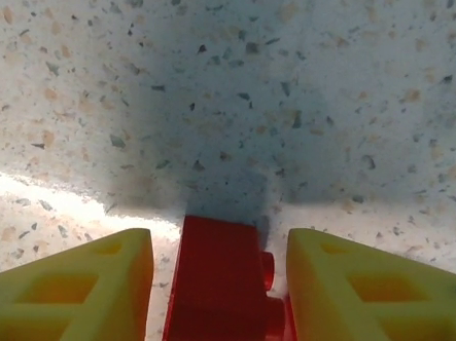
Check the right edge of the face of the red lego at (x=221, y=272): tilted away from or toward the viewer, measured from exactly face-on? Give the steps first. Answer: Normal (right, down, forward): x=0.13, y=-0.88, z=-0.45
Result: away
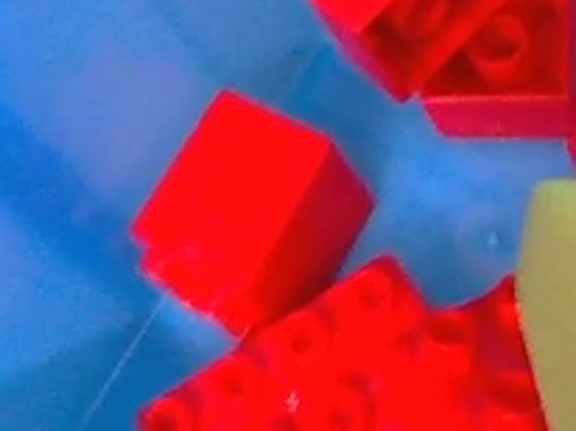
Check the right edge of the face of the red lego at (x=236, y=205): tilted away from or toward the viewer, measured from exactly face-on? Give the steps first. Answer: Normal (right, down, forward): x=-0.32, y=-0.35, z=-0.88
Result: toward
